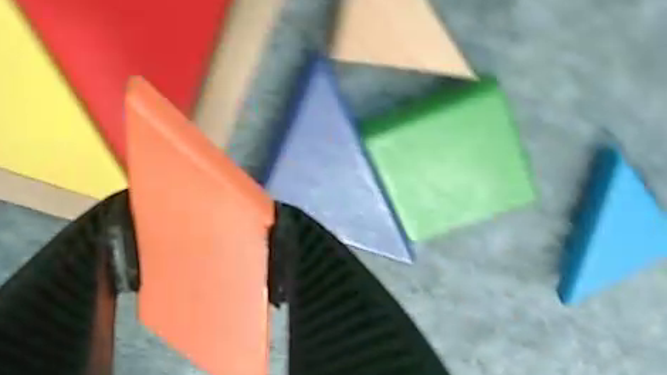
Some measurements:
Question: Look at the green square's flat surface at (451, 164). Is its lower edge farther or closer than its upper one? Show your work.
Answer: Normal (right, down, forward): x=0.08, y=0.56, z=-0.83
Result: Farther

